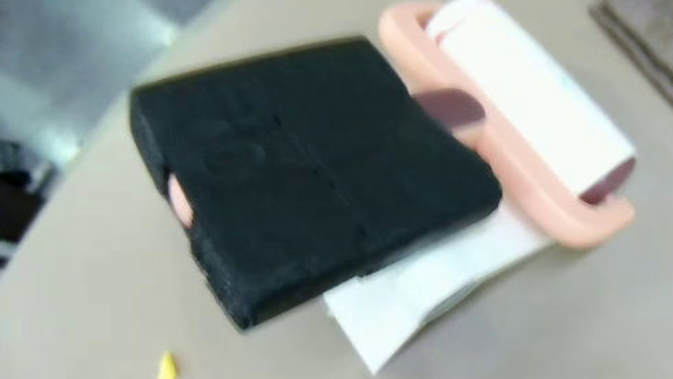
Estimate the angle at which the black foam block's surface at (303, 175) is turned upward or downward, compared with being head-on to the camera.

Up by 39 degrees

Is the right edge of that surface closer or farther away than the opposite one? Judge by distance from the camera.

Farther away

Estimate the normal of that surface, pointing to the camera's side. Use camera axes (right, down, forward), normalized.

(0.19, -0.60, -0.77)

